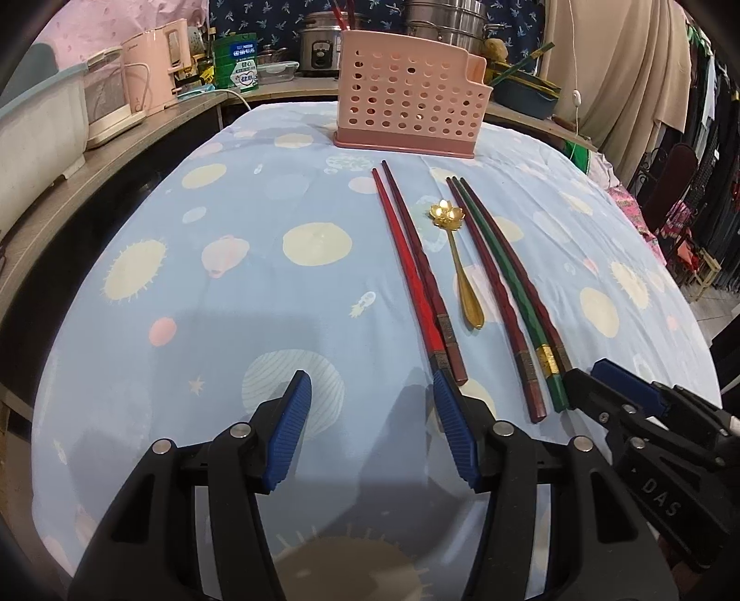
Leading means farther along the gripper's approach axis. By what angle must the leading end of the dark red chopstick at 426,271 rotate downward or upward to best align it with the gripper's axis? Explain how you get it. Ends: upper 382,161; lower 462,384
Axis, lower to upper (right, down, forward): x=-0.13, y=-0.77, z=0.62
Fingers: x=-0.01, y=-0.27, z=0.96
Result: turn it down by 36°
